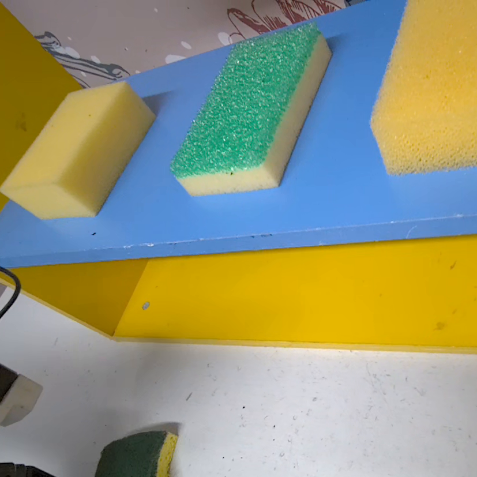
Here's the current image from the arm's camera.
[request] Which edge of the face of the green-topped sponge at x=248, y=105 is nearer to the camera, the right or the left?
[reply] the right edge
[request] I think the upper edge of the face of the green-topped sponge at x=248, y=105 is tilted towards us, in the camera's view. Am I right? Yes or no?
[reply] no
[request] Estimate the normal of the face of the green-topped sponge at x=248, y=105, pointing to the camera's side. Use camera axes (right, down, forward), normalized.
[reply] (-0.57, -0.59, -0.57)
